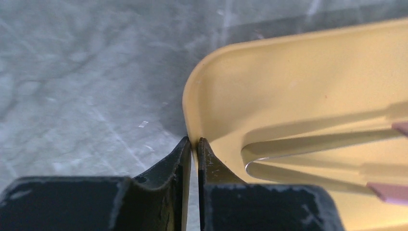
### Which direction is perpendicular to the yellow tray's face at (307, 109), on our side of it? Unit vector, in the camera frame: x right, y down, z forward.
[0.05, 0.44, -0.89]

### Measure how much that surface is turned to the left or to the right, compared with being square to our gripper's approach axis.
Right by 4°.

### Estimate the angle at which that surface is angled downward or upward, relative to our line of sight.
Down by 28°.

